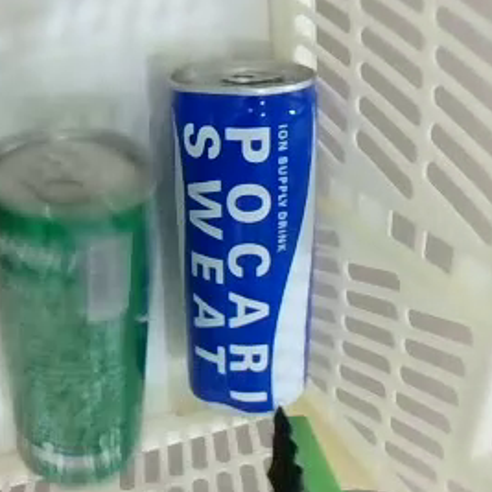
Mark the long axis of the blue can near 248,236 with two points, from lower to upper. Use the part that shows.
246,411 and 243,61
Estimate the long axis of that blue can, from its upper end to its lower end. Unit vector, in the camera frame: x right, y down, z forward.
x=0.01, y=0.91, z=0.42
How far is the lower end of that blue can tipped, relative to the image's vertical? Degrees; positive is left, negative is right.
-1
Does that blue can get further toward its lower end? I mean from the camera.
Yes
